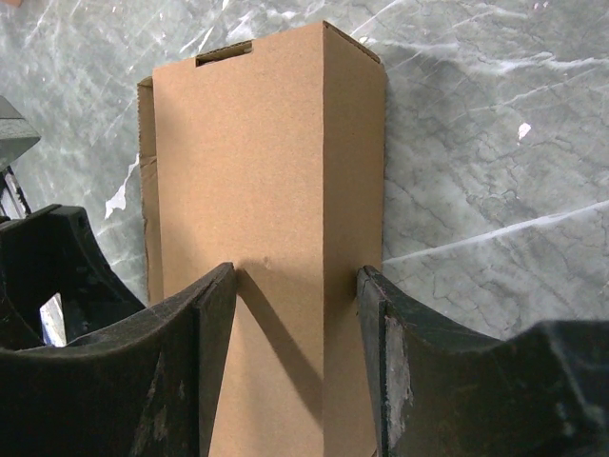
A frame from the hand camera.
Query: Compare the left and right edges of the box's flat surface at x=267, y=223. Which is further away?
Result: the left edge
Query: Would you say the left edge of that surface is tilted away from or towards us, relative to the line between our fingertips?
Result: away from us
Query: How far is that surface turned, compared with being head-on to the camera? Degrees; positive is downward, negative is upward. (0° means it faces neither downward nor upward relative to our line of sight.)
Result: 6
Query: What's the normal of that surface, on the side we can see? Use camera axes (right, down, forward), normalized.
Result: x=-0.54, y=0.10, z=-0.84
